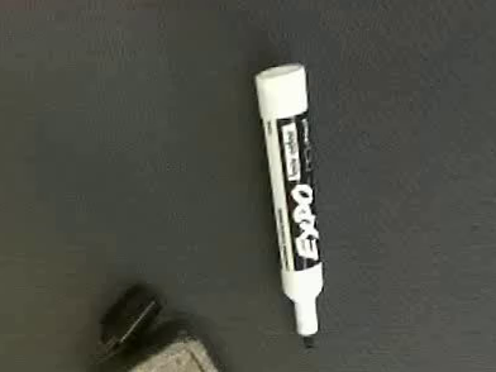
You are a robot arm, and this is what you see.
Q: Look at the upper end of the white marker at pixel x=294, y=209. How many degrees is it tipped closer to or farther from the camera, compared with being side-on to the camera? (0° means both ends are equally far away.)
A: 19° closer.
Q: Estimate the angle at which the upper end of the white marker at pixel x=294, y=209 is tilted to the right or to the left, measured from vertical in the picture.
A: 6° left.
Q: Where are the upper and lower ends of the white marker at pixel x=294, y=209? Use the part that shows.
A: x=279, y=66 and x=309, y=344
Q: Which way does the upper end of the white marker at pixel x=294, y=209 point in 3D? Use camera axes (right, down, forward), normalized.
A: [-0.15, -0.95, -0.29]
